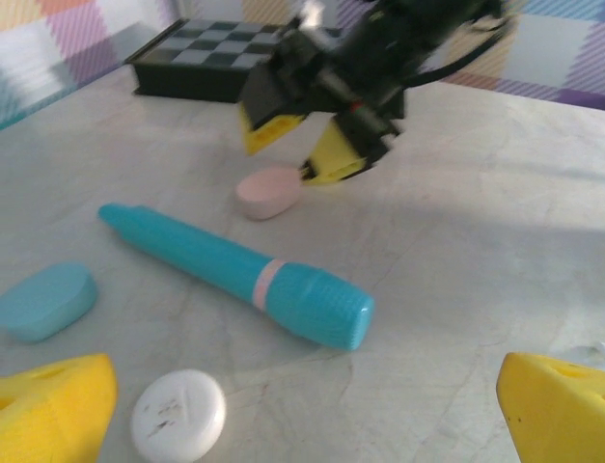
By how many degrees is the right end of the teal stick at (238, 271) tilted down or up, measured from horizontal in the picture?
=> Down by 25 degrees
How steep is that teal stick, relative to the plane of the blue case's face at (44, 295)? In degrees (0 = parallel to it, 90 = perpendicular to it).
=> 6 degrees
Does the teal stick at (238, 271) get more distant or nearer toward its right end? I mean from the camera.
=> Nearer
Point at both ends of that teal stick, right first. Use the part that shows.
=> (367, 330) and (100, 206)
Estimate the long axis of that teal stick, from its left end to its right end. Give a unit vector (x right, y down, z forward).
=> x=0.85, y=0.32, z=-0.43
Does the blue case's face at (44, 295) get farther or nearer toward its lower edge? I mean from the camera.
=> Nearer
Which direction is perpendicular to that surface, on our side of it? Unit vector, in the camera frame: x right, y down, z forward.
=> x=0.01, y=-0.69, z=-0.72
